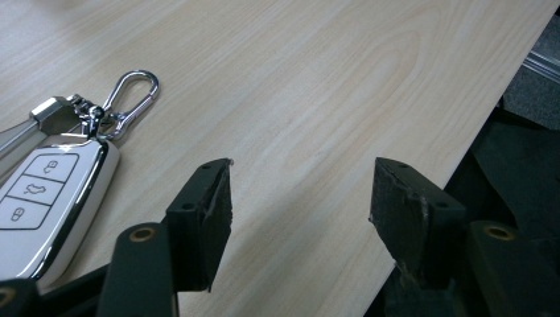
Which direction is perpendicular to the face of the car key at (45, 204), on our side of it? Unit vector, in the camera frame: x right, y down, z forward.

x=0.05, y=-0.39, z=-0.92

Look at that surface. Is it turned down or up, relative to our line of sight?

up

